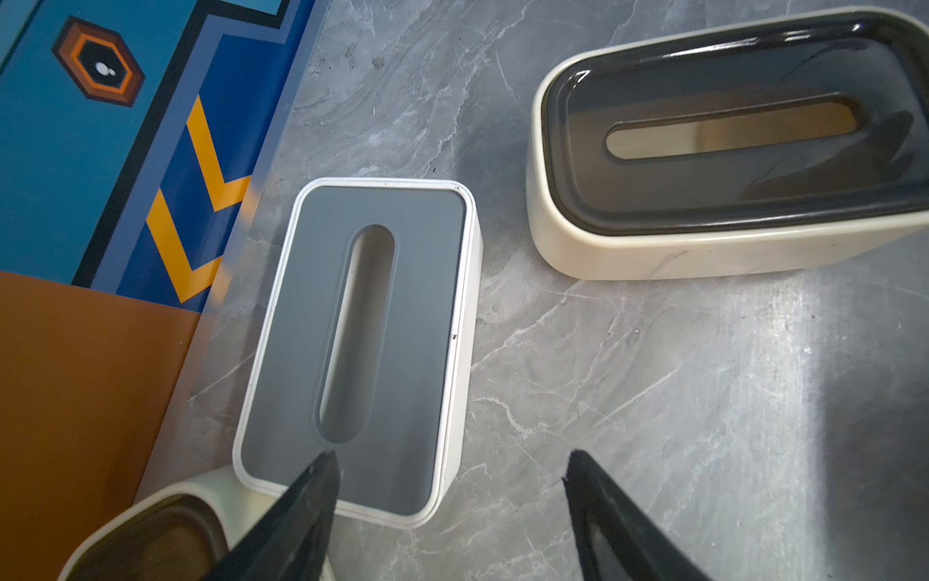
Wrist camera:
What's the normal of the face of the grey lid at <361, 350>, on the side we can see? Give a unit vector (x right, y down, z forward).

[-0.16, -0.25, -0.96]

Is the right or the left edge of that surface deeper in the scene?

left

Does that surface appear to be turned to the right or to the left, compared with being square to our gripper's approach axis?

left

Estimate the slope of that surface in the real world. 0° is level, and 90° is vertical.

1°

